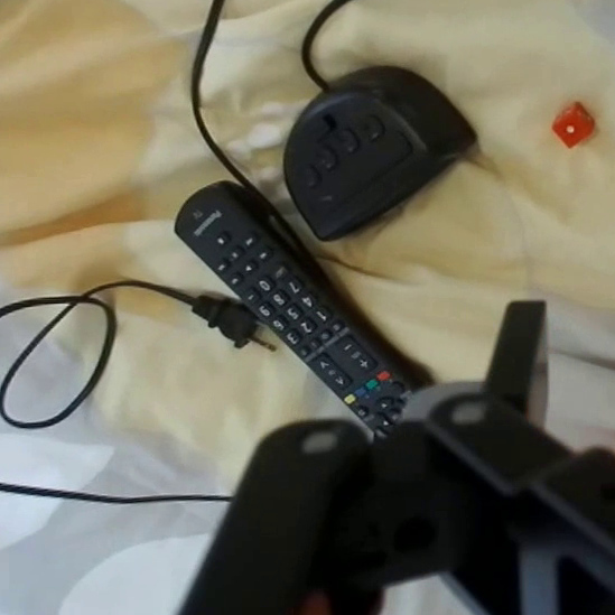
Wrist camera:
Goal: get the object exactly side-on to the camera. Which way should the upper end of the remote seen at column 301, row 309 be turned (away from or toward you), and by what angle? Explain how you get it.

Ends: upper column 191, row 195; lower column 403, row 416
Axis, lower to upper (right, down, forward): x=-0.67, y=-0.74, z=-0.04
Result: Turn it away from me by 2 degrees.

